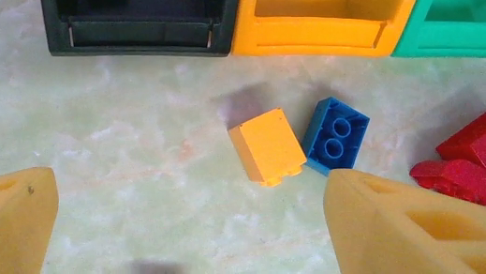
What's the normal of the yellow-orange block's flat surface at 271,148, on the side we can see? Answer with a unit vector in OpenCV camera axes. x=0.25, y=-0.10, z=-0.96
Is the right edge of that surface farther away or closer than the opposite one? farther away
